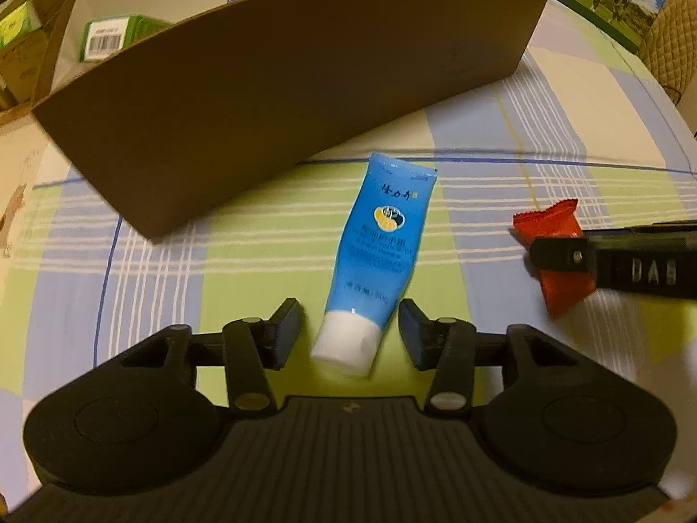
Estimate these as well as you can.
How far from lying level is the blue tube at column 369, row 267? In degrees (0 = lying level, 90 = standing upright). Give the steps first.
Ends: lower column 335, row 375; upper column 401, row 159
Axis, upper to lower (right, down, forward): [-0.30, 0.89, -0.34]
Up: [0.04, -0.34, -0.94]
Result: 0 degrees.

